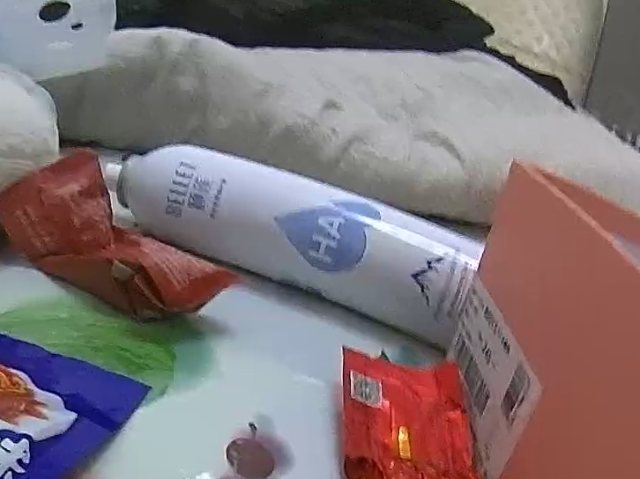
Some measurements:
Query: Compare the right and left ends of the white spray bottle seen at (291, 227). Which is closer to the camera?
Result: Right
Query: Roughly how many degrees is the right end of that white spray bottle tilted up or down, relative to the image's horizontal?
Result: Down by 20°
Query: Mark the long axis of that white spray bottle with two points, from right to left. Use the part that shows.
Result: (466, 303) and (109, 171)
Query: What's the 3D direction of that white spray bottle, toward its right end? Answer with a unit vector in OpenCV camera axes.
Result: (0.93, 0.34, -0.15)
